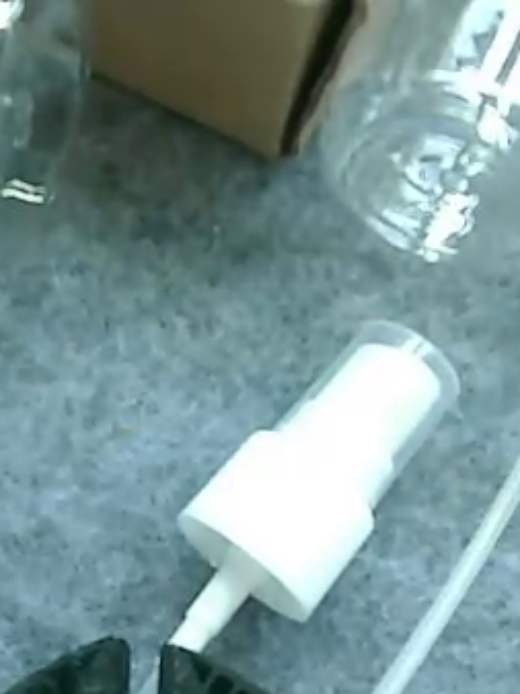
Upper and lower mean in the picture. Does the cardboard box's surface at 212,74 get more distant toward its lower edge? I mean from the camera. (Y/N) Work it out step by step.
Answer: Normal (right, down, forward): (-0.40, 0.87, -0.28)
Result: Y
